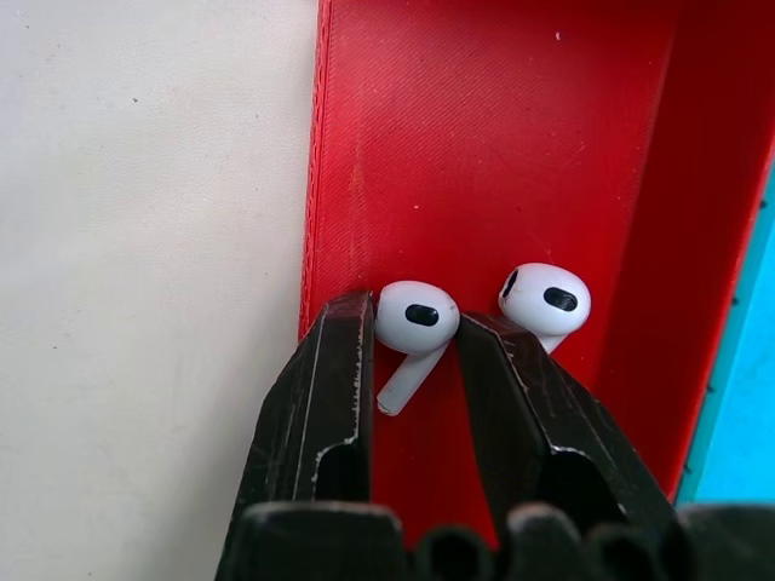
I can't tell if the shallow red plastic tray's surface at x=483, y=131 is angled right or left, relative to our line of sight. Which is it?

right

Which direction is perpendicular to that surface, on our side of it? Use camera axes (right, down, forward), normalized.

(0.07, 0.24, -0.97)

